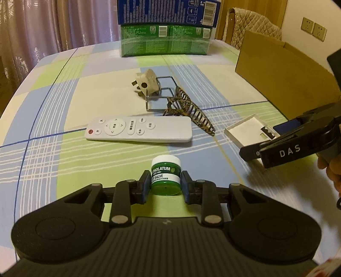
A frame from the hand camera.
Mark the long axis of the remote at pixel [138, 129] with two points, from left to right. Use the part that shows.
[84, 127] and [192, 130]
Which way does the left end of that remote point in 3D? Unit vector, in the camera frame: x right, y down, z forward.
x=-1.00, y=-0.04, z=0.04
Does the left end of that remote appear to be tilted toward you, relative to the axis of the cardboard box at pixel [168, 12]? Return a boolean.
False
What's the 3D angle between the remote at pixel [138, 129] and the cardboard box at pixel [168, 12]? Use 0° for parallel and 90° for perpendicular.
20°
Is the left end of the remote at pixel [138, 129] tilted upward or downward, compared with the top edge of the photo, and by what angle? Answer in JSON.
{"direction": "up", "degrees": 2}
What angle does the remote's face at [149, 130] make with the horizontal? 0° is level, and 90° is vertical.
6°
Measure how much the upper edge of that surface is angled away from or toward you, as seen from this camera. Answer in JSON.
{"direction": "away", "degrees": 42}
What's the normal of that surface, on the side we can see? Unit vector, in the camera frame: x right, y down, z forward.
x=-0.01, y=-0.62, z=-0.78
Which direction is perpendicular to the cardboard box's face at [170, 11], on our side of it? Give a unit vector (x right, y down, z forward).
x=0.28, y=0.76, z=-0.59
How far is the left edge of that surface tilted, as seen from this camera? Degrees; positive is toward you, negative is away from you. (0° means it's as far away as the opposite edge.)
17
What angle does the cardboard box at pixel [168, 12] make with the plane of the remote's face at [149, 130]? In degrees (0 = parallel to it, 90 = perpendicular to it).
4°
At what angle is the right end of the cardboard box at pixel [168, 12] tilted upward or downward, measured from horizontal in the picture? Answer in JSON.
{"direction": "down", "degrees": 1}
